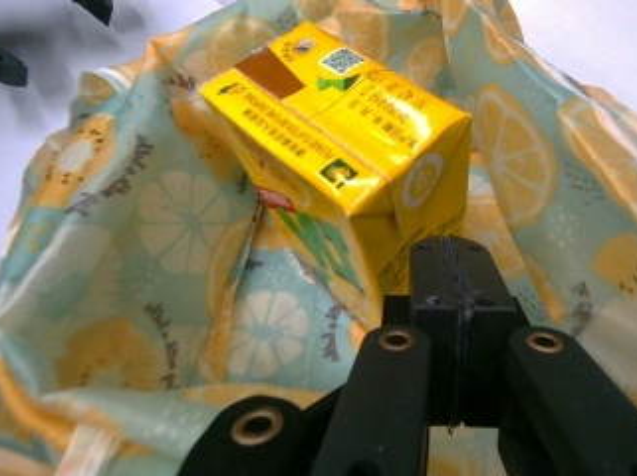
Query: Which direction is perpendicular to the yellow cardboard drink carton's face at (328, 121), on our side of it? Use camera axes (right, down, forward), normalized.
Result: x=-0.25, y=-0.48, z=-0.84
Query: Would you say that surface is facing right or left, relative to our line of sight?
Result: left
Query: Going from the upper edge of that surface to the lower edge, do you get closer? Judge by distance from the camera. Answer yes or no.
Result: yes
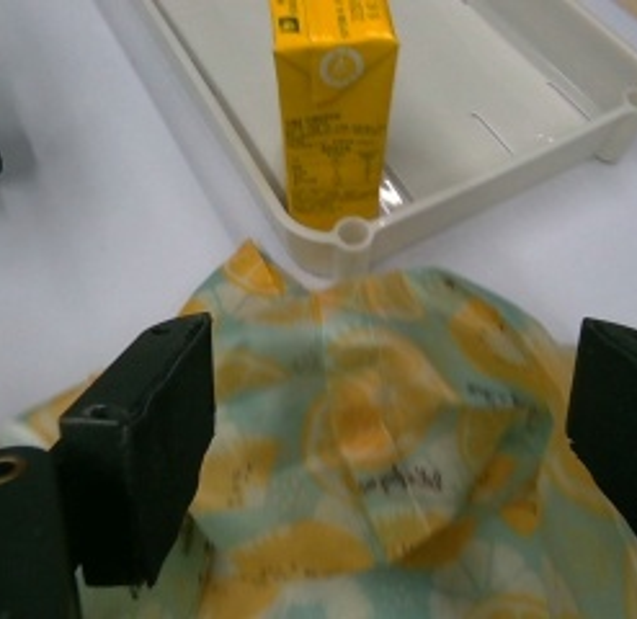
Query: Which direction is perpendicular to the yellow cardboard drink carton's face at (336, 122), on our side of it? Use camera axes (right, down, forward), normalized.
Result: x=0.11, y=0.85, z=-0.51
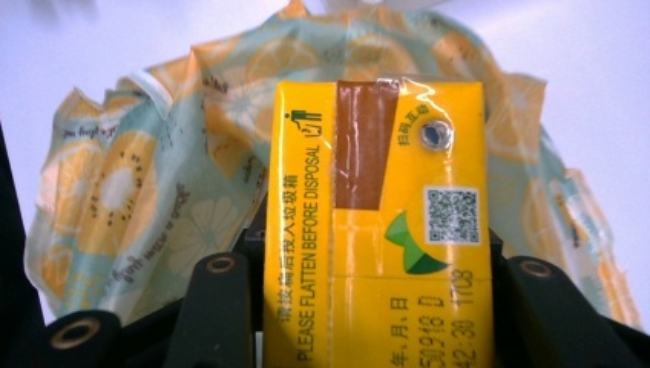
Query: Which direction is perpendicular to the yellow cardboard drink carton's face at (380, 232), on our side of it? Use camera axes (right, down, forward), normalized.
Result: x=-0.06, y=-0.11, z=-0.99
